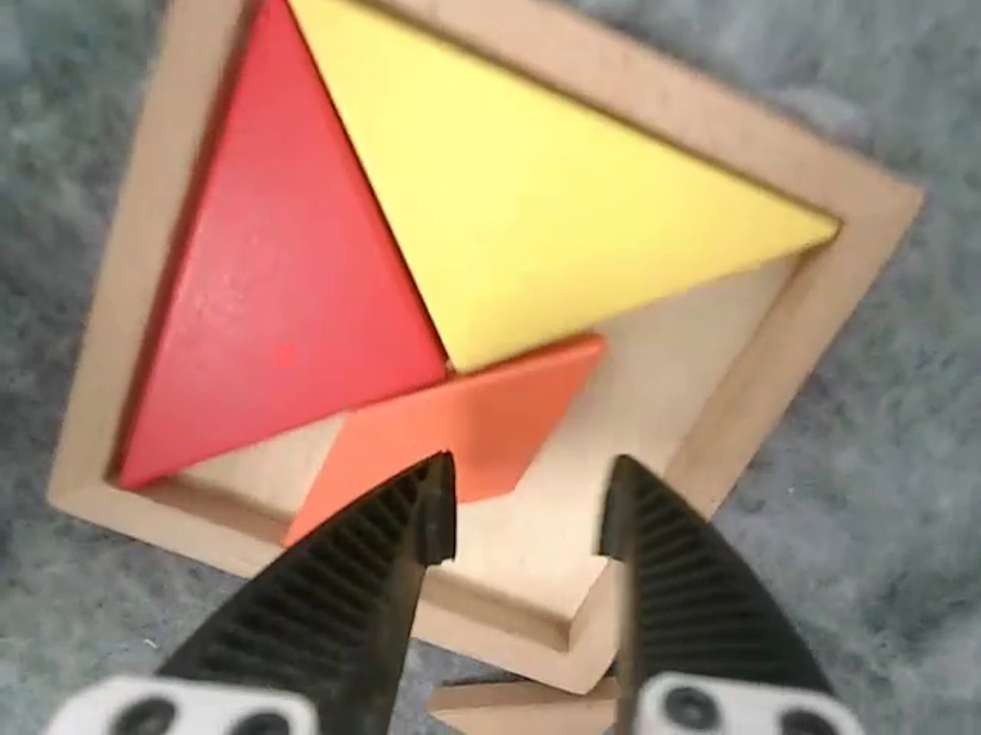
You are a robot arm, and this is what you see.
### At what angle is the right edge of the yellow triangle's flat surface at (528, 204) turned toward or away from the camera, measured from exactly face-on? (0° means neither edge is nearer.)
0°

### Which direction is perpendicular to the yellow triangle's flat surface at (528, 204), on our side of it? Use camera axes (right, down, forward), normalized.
(-0.05, 0.34, -0.94)

